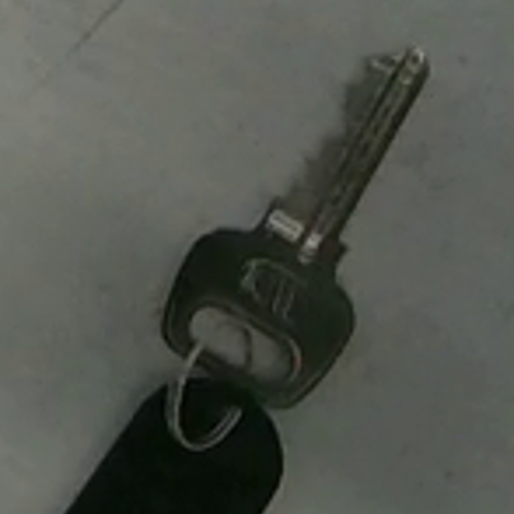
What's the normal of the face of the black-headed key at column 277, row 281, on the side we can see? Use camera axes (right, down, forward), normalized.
[-0.02, 0.26, -0.97]
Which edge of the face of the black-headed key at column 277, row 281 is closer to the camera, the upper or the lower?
Upper
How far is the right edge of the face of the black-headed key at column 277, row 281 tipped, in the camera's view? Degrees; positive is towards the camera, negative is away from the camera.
0
